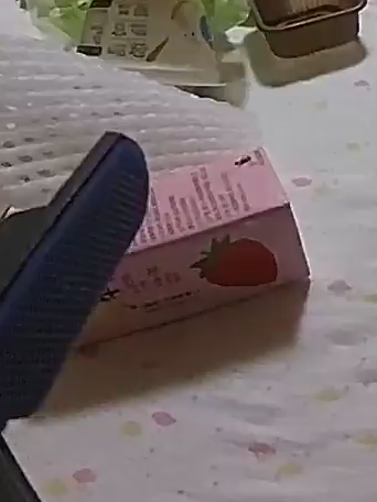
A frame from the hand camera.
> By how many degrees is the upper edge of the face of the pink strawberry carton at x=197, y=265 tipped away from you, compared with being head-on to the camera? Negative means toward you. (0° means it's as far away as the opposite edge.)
-46
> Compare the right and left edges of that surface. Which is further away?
right
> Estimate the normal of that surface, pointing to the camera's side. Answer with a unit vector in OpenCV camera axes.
[0.17, 0.70, -0.70]
